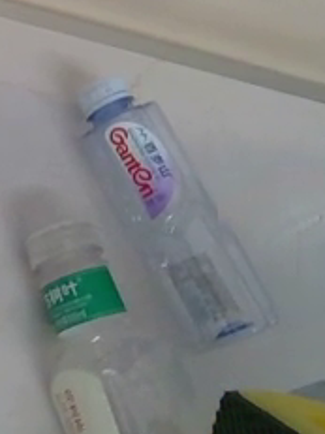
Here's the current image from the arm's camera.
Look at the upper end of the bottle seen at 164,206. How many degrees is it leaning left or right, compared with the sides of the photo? 29° left
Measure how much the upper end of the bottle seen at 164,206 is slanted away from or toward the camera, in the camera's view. 3° away from the camera
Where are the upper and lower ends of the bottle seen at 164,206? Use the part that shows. 95,85 and 238,339
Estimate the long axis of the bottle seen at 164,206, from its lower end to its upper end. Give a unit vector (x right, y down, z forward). [-0.45, -0.89, 0.03]
